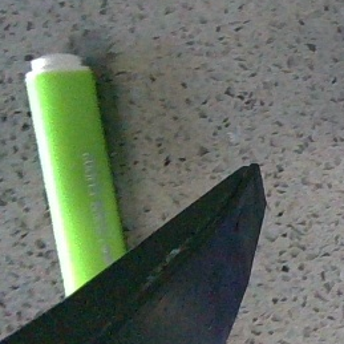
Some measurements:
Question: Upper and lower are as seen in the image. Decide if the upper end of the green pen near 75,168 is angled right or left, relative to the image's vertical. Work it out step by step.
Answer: Ends: upper 53,54; lower 98,285
Result: Left.

